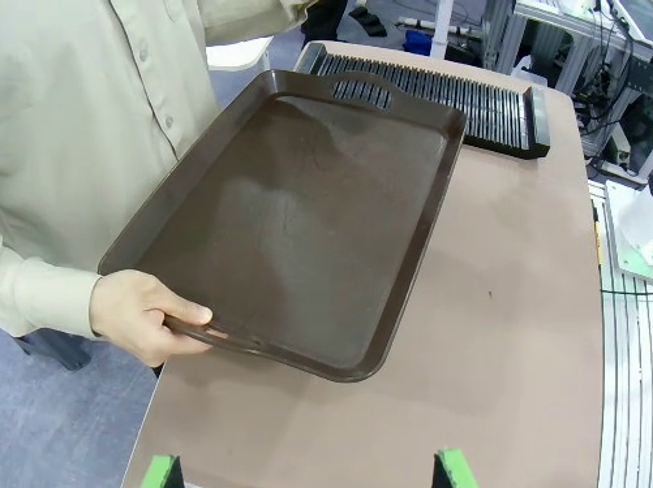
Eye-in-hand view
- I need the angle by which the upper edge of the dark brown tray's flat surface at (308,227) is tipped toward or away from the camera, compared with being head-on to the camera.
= 38° away
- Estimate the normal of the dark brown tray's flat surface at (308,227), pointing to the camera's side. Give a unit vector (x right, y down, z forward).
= (-0.05, -0.59, -0.81)
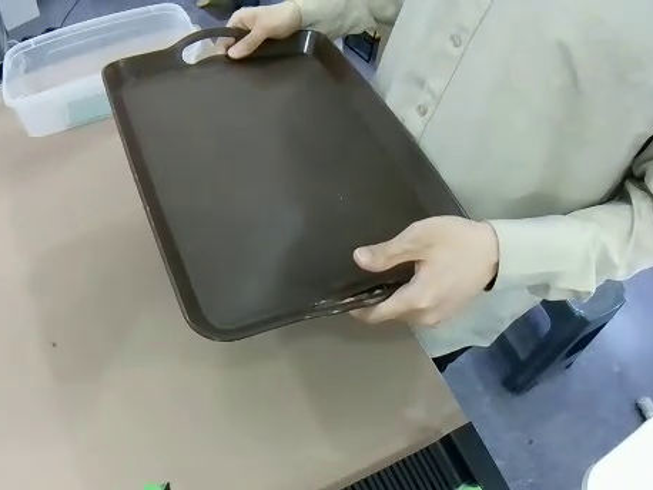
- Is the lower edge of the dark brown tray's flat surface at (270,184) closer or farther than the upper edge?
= closer
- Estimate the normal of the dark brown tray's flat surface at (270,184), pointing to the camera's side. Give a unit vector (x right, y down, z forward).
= (0.17, -0.59, -0.79)
